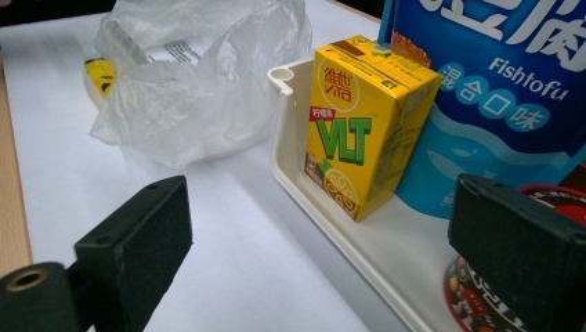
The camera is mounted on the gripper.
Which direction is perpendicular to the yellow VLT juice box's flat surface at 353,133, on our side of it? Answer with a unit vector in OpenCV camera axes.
x=-0.78, y=0.42, z=-0.47
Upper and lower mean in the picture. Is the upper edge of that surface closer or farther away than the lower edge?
closer
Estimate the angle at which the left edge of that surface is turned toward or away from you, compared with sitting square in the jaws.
away by 51 deg
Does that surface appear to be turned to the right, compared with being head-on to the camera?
no
